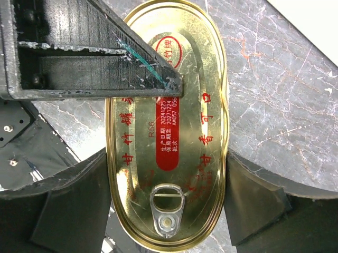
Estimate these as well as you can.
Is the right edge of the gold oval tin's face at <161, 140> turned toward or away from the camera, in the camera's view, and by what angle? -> Toward by 6°
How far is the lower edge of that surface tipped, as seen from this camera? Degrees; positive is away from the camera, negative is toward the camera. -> 5
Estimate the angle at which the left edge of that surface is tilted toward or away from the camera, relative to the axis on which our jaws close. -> Away by 4°
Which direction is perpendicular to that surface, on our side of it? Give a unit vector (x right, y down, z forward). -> [-0.06, 0.02, -1.00]
